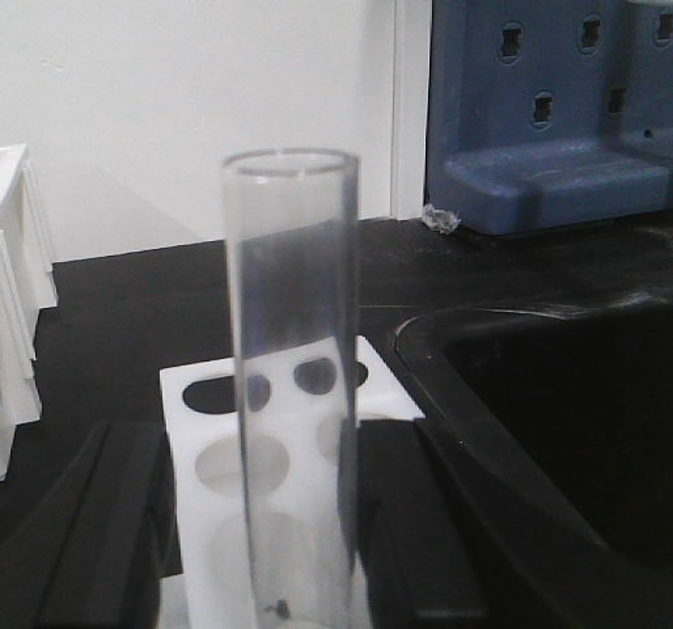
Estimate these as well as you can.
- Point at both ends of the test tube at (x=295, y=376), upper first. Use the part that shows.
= (x=292, y=148) and (x=299, y=628)
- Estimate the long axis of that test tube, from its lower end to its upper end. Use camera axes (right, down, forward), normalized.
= [0.00, -0.96, -0.29]
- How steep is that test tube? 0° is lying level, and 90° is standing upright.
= 78°
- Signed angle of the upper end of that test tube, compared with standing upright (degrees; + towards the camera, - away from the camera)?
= -12
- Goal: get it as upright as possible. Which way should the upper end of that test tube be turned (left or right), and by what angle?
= turn it 4° left
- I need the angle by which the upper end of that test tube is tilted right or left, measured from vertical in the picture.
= 1° left
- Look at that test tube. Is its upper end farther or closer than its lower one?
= closer
